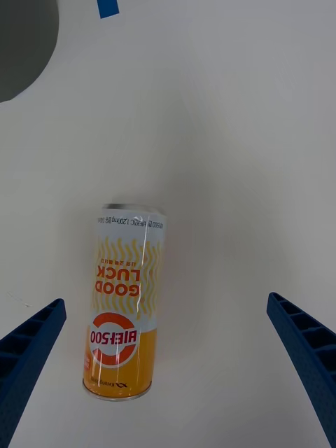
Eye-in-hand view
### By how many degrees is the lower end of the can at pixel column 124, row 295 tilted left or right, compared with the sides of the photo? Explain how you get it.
Ends: lower column 115, row 400; upper column 132, row 205
Result: 5 degrees left

